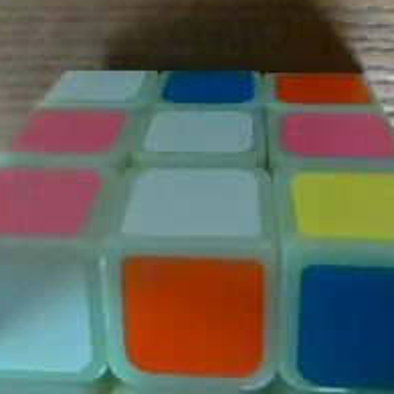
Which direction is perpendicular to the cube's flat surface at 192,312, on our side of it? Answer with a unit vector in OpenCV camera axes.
[-0.06, 0.46, -0.89]
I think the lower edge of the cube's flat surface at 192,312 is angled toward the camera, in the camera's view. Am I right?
Nope.
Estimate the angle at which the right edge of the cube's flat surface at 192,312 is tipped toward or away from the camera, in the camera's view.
Toward by 5°.
